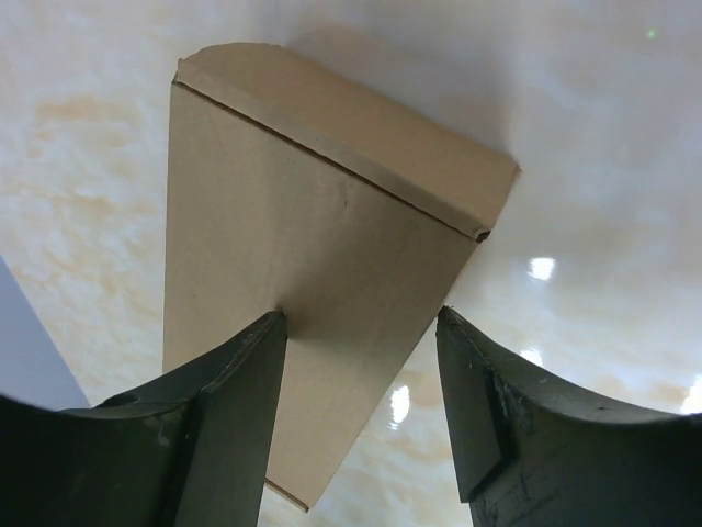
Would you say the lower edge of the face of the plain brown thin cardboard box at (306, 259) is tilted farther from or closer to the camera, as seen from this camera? farther
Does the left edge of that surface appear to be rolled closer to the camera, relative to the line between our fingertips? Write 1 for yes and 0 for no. 0
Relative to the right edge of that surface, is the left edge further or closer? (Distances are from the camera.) further
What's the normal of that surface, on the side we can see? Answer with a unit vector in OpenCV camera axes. x=-0.38, y=0.49, z=-0.79
